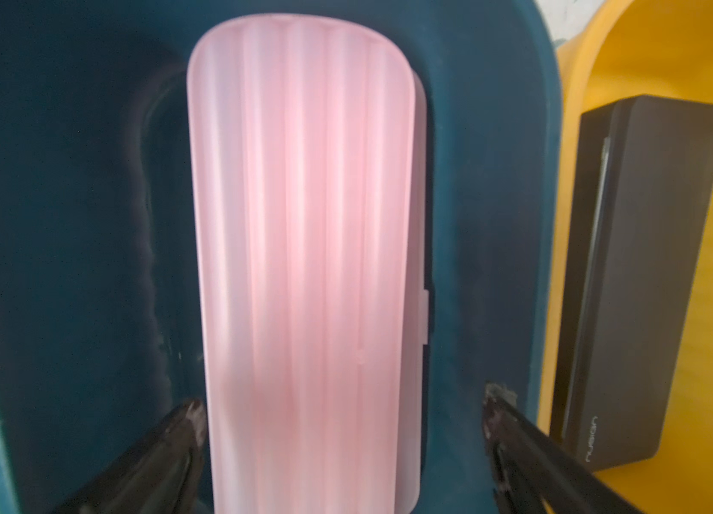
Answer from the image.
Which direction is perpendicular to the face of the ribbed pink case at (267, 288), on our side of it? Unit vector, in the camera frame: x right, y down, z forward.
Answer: (0.21, 0.18, -0.96)
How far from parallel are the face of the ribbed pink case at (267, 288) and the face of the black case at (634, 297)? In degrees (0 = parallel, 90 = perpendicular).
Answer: 4°.
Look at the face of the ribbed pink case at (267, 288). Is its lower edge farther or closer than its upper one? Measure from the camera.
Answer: Farther.
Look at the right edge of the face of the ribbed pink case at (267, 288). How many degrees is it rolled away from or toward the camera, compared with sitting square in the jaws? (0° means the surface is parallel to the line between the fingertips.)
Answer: 10° away from the camera.
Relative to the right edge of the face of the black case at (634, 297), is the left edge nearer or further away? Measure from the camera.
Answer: Nearer.
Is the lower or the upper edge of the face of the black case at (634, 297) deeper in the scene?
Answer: The lower edge.
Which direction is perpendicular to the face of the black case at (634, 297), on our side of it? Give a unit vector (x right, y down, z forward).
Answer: (0.27, 0.18, -0.94)
